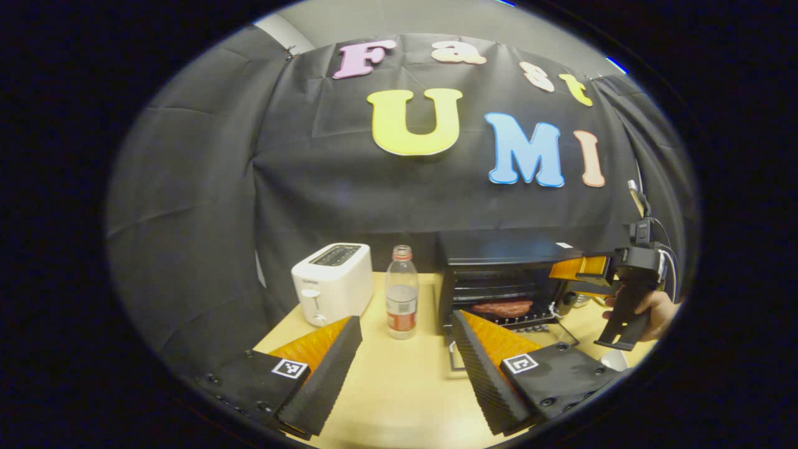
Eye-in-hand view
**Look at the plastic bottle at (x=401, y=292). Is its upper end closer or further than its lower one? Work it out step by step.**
Ends: upper (x=401, y=245); lower (x=400, y=338)
Axis, lower to upper (right, down, forward): [0.01, -0.99, -0.10]
Result: Closer

